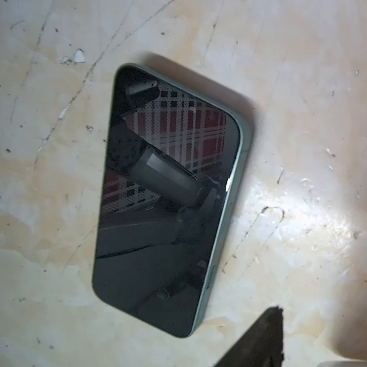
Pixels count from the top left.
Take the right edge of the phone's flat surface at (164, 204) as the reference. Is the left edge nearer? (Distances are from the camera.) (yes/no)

No

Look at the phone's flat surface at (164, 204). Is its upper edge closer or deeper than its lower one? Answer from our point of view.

Closer

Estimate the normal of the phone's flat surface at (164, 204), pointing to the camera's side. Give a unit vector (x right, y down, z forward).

[-0.64, 0.25, -0.73]

